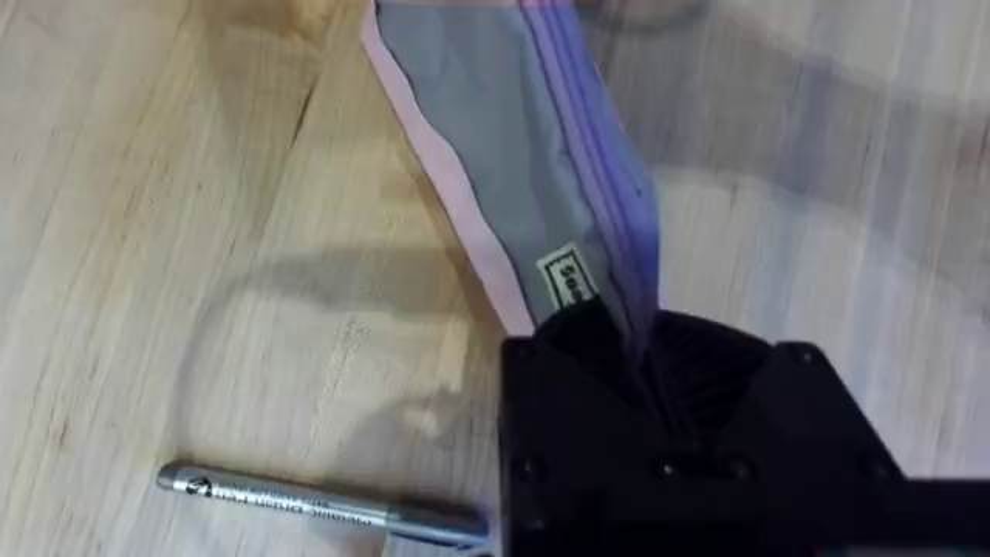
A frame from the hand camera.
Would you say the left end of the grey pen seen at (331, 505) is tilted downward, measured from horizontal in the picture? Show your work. Ends: left (159, 472); right (487, 536)
Result: no
